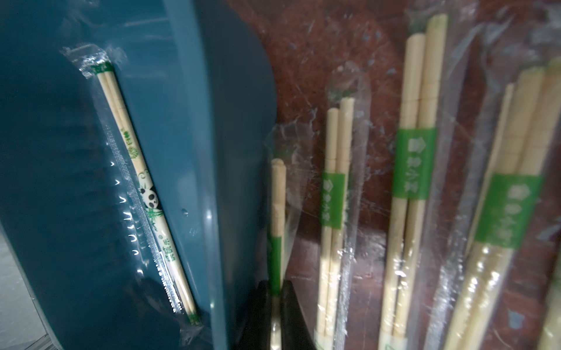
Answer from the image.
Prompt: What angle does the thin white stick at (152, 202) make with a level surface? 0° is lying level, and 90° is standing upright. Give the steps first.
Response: Ends: upper (106, 71); lower (195, 322)
Axis, lower to upper (right, down, forward): x=-0.19, y=-0.95, z=-0.25
Up: x=-0.36, y=0.28, z=-0.89
Result: 1 deg

